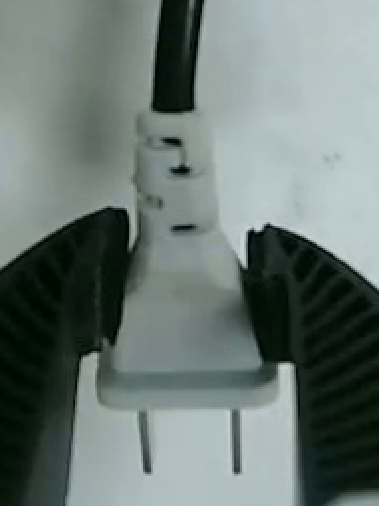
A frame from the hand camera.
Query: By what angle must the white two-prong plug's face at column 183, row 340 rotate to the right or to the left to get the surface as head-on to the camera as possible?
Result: turn it 3 deg to the right
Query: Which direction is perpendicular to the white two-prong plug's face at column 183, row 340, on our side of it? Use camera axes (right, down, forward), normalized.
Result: (-0.05, -0.15, -0.99)
